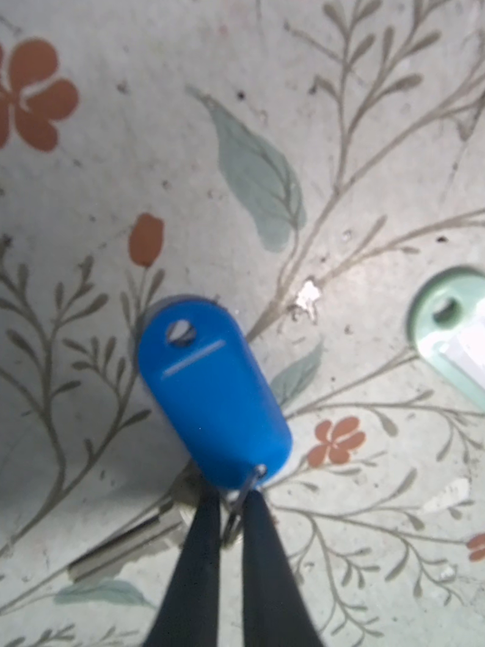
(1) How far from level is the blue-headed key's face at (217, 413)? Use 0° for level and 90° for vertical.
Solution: 6 deg
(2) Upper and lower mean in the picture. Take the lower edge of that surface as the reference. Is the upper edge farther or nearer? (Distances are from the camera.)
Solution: Nearer
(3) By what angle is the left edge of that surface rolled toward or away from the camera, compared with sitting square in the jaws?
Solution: 6 deg toward the camera
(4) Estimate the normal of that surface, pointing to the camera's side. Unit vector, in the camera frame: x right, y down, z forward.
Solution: [0.15, 0.39, -0.91]
